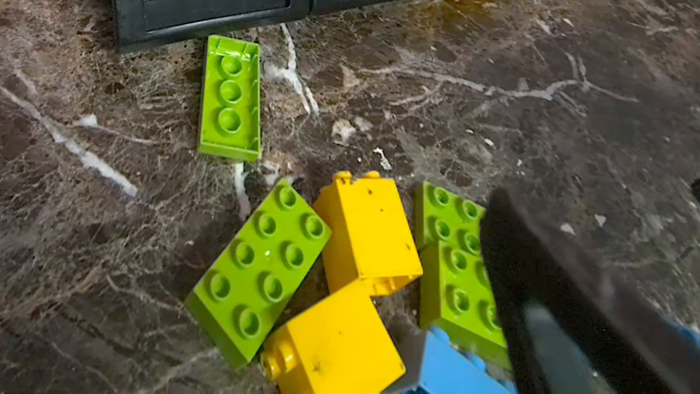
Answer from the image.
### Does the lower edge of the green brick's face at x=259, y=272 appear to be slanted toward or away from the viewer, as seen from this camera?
Toward.

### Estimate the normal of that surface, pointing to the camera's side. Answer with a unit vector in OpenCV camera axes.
[0.40, -0.39, -0.83]

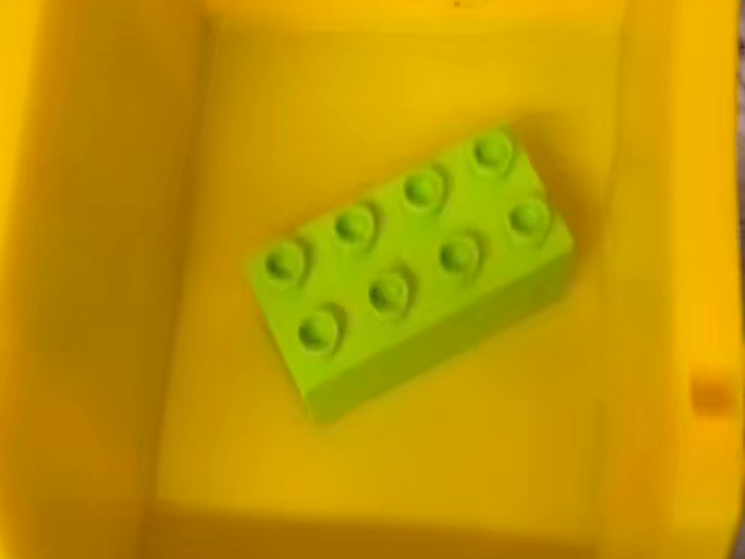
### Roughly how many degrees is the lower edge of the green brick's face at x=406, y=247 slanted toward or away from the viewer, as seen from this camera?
26° toward.

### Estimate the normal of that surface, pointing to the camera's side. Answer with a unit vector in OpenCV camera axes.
[-0.06, -0.42, -0.91]

